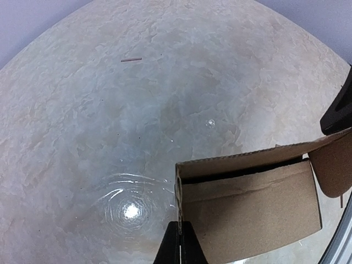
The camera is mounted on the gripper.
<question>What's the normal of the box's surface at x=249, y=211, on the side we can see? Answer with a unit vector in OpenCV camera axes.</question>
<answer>(-0.02, -0.36, -0.93)</answer>
